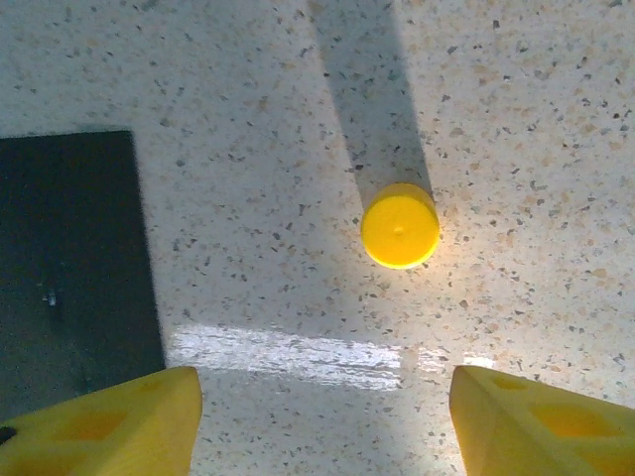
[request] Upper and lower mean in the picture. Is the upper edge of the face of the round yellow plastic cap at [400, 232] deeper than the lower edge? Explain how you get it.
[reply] Normal (right, down, forward): [-0.25, 0.21, -0.95]
Result: no
